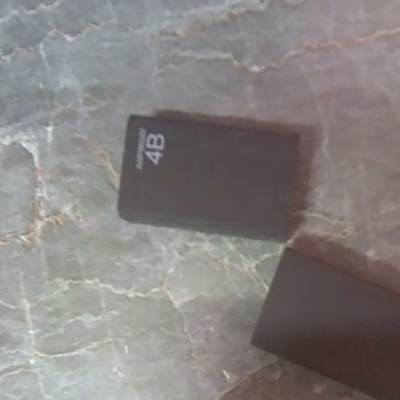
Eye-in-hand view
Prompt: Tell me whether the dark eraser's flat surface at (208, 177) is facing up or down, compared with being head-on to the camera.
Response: up

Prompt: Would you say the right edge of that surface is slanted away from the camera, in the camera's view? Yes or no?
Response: no

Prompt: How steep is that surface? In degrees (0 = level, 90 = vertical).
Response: 2°

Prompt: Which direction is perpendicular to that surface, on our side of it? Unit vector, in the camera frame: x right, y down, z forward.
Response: x=-0.22, y=-0.24, z=-0.95

